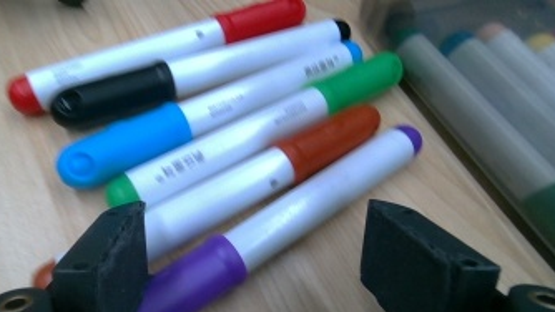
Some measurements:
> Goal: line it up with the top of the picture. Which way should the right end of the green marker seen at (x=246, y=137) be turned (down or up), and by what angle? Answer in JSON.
{"turn": "down", "degrees": 26}
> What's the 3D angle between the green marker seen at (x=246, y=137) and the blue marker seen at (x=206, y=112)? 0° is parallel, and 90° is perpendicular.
0°
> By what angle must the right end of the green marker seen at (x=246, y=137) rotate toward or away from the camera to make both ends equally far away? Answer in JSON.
{"turn": "toward", "degrees": 31}
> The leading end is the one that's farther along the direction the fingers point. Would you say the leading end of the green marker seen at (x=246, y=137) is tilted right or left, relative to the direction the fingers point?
right
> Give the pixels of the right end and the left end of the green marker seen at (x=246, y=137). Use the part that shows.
(x=401, y=63) and (x=108, y=203)
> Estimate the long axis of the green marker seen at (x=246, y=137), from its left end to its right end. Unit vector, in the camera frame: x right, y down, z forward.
[0.78, -0.40, 0.48]
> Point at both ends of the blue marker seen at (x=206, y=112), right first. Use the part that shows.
(x=359, y=46) and (x=60, y=176)
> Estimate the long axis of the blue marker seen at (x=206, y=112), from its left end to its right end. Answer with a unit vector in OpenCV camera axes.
[0.78, -0.40, 0.48]
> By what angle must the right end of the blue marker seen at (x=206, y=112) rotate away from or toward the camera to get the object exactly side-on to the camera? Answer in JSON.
{"turn": "toward", "degrees": 26}
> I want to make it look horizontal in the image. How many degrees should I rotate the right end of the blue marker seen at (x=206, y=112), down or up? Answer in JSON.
{"turn": "down", "degrees": 23}
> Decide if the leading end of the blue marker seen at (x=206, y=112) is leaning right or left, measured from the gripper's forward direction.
right
